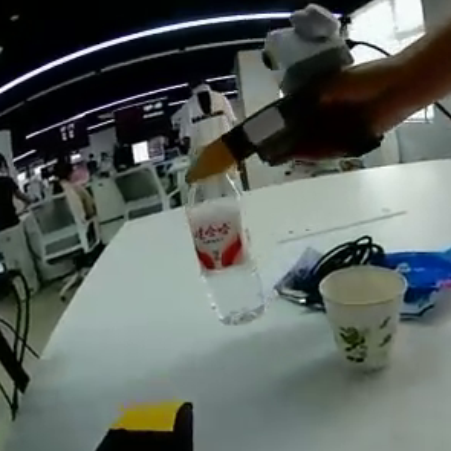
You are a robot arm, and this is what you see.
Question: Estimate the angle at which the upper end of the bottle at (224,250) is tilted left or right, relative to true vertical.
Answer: 1° left

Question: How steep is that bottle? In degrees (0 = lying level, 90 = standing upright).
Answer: 87°

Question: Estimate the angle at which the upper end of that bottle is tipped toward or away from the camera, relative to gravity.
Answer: 3° away

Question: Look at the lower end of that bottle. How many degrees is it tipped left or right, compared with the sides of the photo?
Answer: 15° right

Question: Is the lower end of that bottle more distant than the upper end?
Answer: yes

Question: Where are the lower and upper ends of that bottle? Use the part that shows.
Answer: (245,322) and (207,178)

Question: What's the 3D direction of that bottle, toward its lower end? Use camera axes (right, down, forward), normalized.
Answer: (0.24, 0.95, 0.21)

